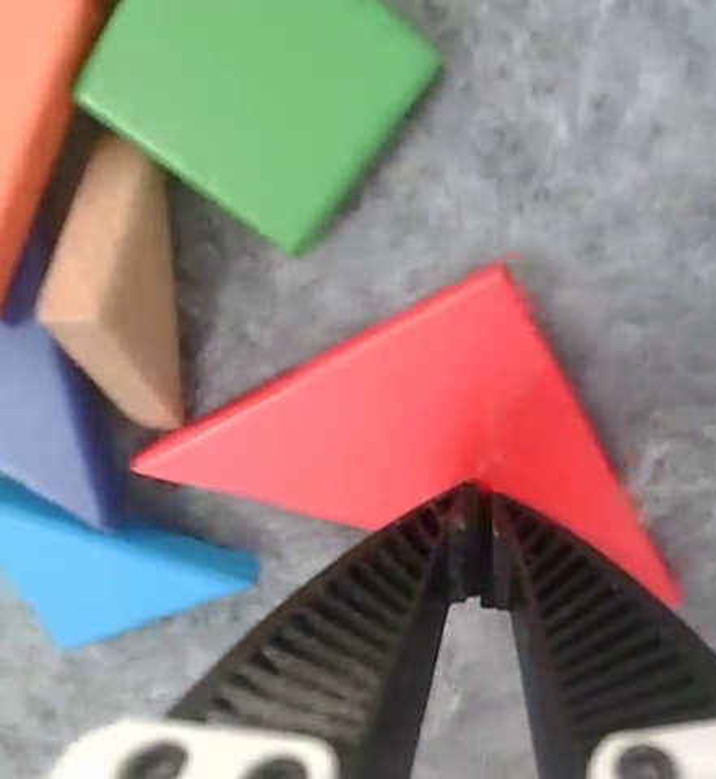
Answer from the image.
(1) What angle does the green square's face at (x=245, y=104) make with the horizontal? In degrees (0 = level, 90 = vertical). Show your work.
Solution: Normal (right, down, forward): x=-0.08, y=0.39, z=-0.92
Up: x=-0.18, y=0.35, z=-0.92
Result: 6°
